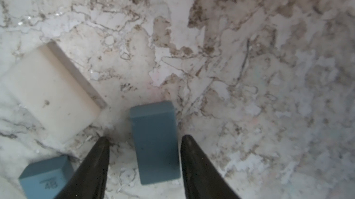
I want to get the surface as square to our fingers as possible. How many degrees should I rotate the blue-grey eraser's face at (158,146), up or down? Turn it down by 14 degrees.
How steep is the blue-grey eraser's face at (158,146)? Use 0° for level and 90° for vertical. 3 degrees.
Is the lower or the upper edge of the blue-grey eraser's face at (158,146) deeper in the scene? Lower.
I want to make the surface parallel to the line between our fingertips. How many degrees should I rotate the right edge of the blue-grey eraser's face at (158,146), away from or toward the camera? Turn it toward the camera by 3 degrees.
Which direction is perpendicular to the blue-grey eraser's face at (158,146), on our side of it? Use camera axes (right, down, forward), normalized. [0.25, 0.45, -0.86]
